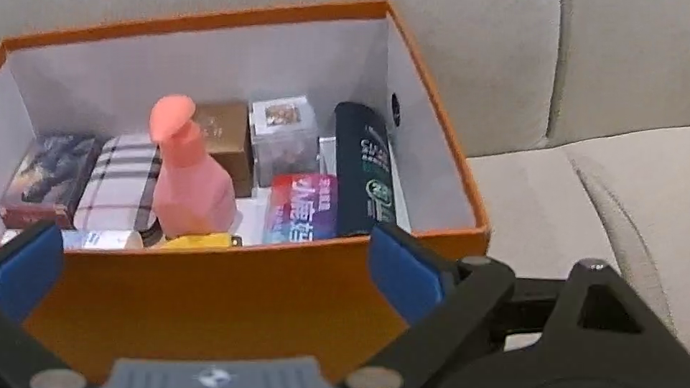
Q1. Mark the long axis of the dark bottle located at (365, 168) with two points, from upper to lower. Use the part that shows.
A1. (360, 101) and (369, 235)

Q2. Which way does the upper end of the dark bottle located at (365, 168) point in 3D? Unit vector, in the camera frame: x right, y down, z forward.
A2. x=-0.02, y=-0.74, z=0.67

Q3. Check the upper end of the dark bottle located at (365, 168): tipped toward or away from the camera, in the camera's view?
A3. away from the camera

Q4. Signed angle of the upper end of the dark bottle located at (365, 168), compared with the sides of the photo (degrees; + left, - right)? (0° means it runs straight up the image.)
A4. 4

